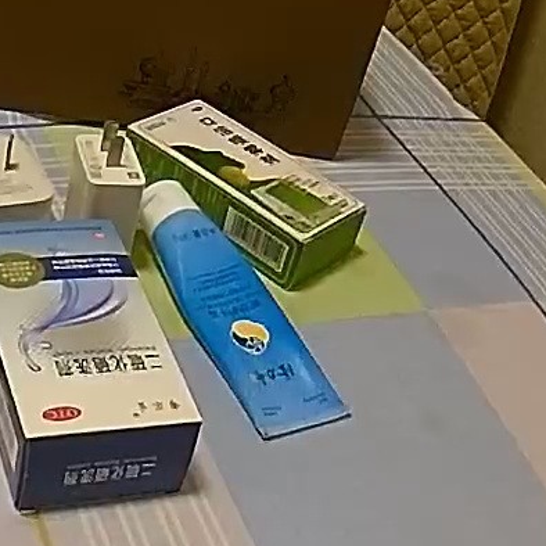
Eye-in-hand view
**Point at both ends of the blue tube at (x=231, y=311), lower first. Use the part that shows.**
(x=308, y=440) and (x=150, y=185)

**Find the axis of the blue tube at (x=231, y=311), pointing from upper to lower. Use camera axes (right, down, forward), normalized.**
(0.50, 0.76, -0.41)

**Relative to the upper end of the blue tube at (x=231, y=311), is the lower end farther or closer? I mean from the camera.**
Closer

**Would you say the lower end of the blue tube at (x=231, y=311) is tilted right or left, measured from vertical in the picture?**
Right

